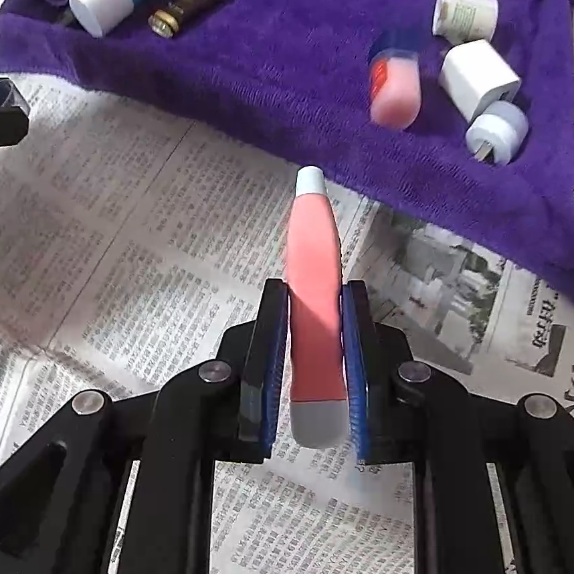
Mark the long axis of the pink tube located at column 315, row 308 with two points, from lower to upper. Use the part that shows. column 321, row 448 and column 310, row 166
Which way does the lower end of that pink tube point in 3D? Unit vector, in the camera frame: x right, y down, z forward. [0.01, 0.98, -0.20]
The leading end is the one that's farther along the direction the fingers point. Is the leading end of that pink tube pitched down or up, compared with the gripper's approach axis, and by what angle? up by 50°
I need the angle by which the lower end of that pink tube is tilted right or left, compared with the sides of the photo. right by 2°
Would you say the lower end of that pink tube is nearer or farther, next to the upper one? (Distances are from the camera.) nearer
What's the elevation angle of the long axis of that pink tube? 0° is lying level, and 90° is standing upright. 4°
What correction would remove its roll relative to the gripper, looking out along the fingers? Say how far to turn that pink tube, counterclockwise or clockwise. turn it clockwise by 3°
